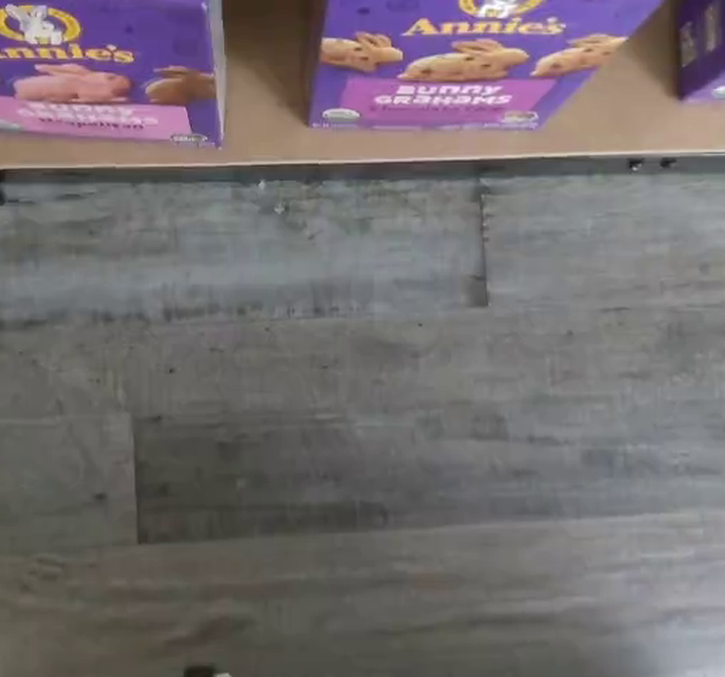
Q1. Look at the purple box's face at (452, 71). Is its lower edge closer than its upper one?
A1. no

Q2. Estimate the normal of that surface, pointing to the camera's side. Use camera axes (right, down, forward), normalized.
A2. x=0.01, y=1.00, z=-0.08

